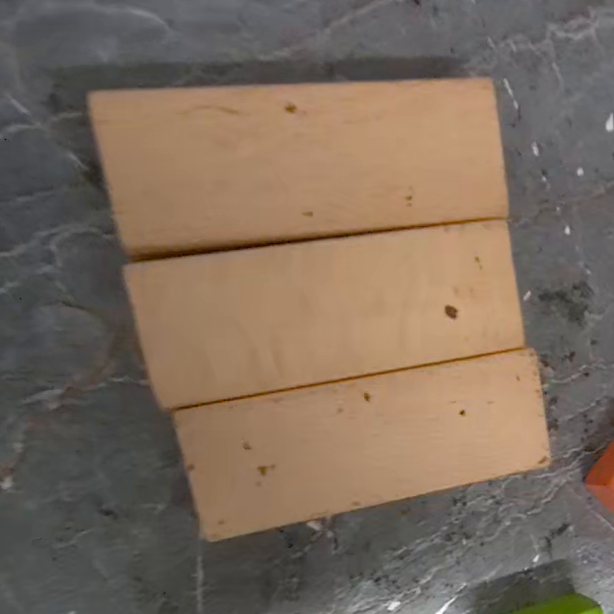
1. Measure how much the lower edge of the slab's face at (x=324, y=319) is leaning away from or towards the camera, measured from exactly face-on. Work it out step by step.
Normal (right, down, forward): x=0.04, y=-0.16, z=-0.99
Result: 8 degrees towards the camera.
